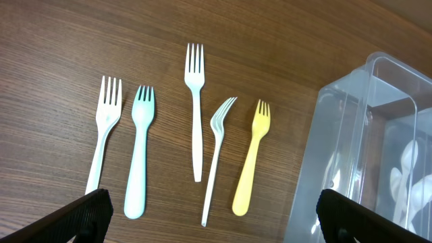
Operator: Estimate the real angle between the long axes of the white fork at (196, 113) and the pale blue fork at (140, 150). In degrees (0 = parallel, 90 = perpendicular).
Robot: 6°
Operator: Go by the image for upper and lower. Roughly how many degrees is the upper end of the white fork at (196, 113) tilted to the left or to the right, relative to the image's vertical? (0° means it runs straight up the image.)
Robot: to the left by 2°
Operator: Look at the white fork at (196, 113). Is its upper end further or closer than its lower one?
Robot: further
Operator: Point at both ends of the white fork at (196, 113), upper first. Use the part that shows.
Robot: (194, 44) and (198, 181)
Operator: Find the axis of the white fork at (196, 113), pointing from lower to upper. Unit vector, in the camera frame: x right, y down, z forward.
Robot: [-0.05, -0.98, 0.19]
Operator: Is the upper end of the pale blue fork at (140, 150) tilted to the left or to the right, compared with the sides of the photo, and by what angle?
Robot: to the right by 6°
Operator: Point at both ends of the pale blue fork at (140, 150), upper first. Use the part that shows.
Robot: (146, 86) and (133, 218)
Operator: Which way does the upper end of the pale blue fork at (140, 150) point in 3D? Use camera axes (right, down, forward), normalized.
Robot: [0.05, -0.99, 0.15]
